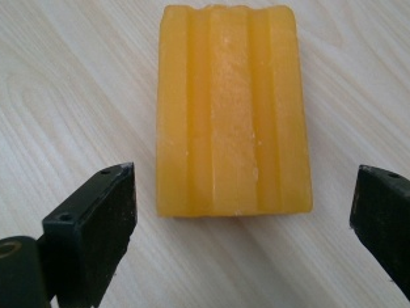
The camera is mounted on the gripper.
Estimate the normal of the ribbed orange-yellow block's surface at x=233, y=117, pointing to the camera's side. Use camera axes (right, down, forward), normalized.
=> x=-0.02, y=-0.21, z=-0.98
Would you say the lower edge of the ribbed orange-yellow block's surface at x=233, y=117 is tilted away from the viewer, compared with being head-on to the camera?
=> no
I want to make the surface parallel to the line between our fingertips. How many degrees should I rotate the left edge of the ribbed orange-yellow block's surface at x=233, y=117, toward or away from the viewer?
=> 0°
